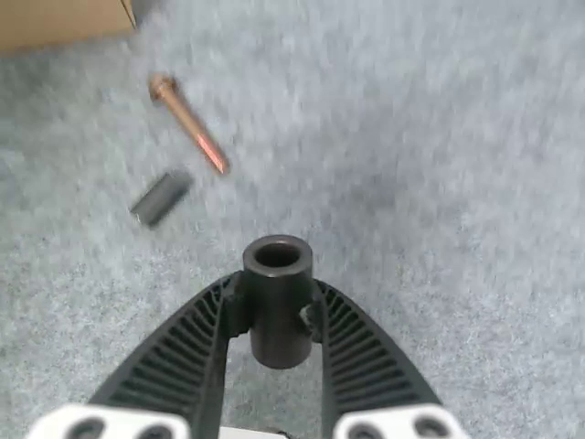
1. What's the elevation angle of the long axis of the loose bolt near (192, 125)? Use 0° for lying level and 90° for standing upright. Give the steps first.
Ends: upper (153, 74); lower (227, 172)
Axis, lower to upper (right, down, forward): [-0.60, -0.80, 0.05]
Up: [0.08, -0.20, -0.98]
Result: 3°
